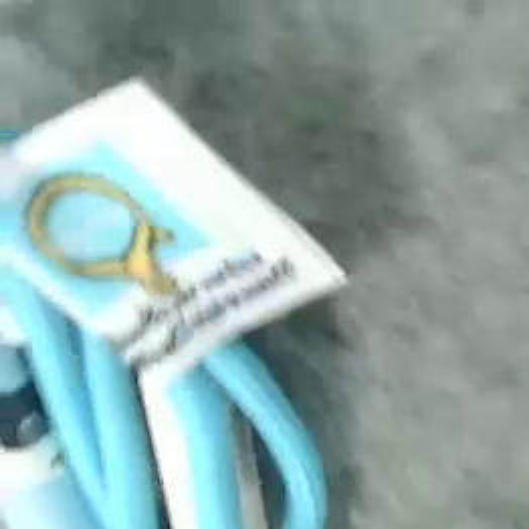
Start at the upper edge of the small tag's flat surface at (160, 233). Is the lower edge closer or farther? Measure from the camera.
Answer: Farther.
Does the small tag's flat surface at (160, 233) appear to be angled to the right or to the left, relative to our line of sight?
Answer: Left.
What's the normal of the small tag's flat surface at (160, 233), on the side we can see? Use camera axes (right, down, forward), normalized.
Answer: (-0.18, 0.28, -0.94)
